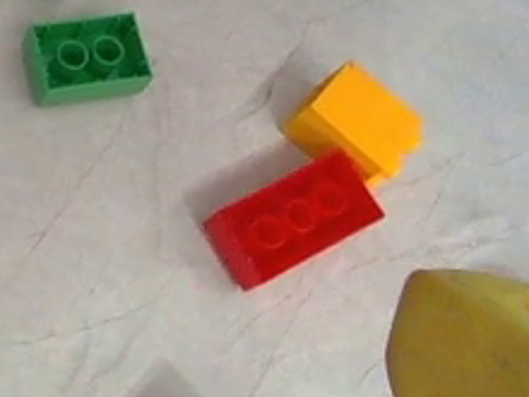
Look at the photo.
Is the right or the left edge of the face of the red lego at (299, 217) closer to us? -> Left
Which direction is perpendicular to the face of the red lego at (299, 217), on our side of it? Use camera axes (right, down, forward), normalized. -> x=0.34, y=-0.21, z=-0.92
